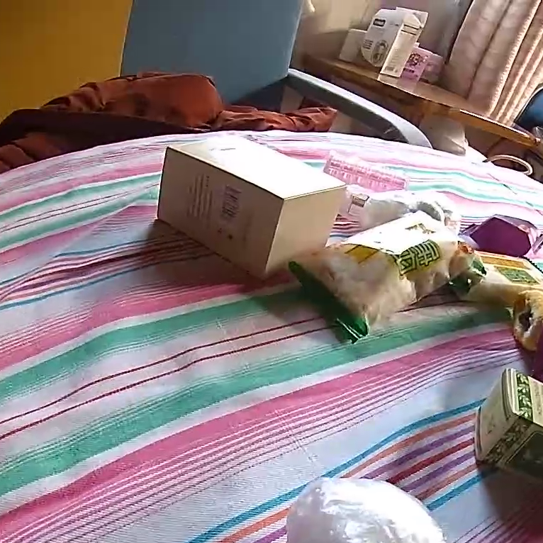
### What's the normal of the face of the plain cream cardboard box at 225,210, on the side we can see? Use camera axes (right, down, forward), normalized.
(-0.67, 0.28, -0.69)

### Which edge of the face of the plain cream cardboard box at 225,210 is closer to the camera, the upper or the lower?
upper

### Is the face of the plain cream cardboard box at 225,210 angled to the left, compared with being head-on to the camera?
yes

